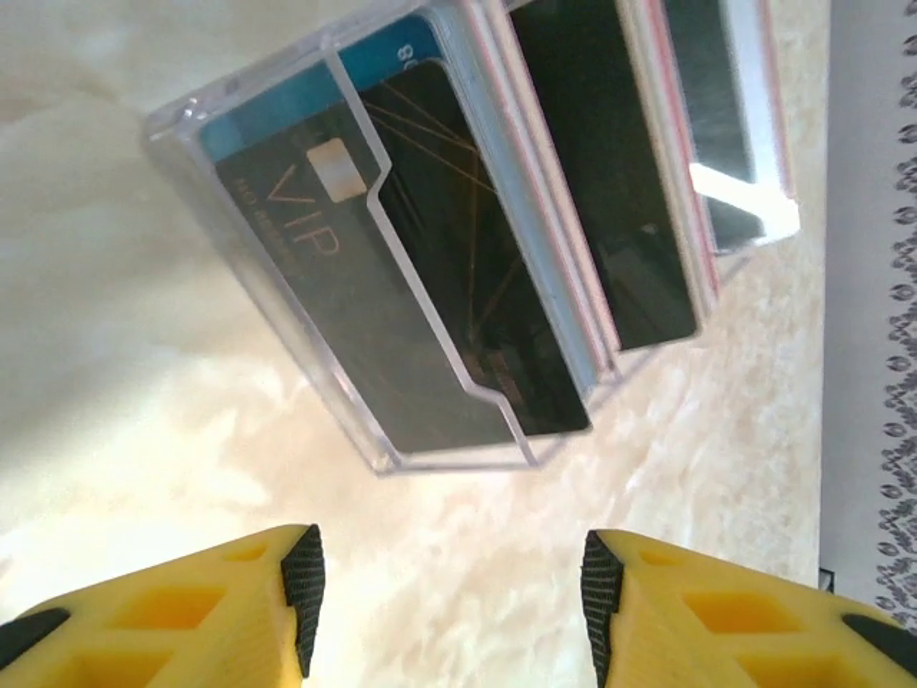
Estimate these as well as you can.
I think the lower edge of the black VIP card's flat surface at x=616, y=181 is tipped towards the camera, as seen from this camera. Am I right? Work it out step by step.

Normal (right, down, forward): [-0.02, 0.55, -0.83]
Result: No

